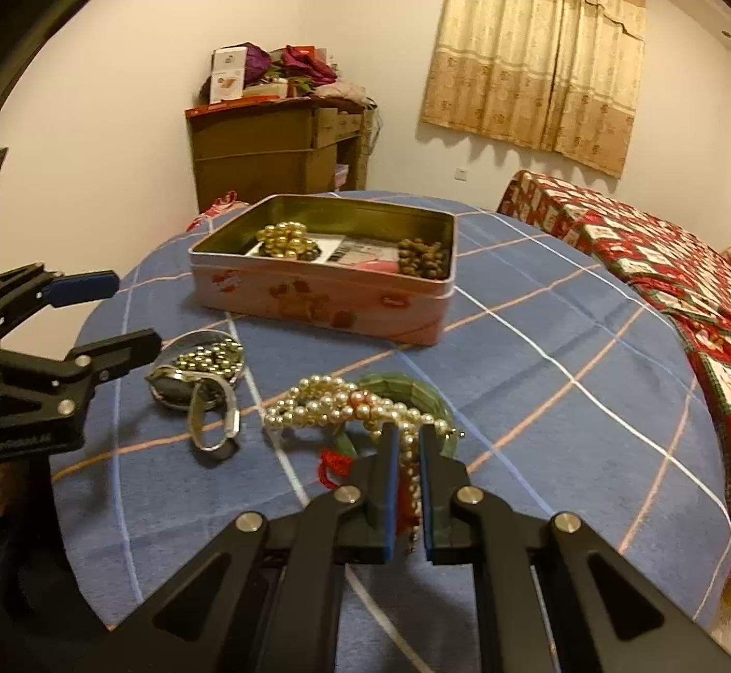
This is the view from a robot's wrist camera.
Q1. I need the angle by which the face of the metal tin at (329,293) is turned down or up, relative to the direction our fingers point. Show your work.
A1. Normal (right, down, forward): (-0.24, 0.58, -0.78)
Fingers: (0.12, -0.21, 0.97)
Result: 24 deg down

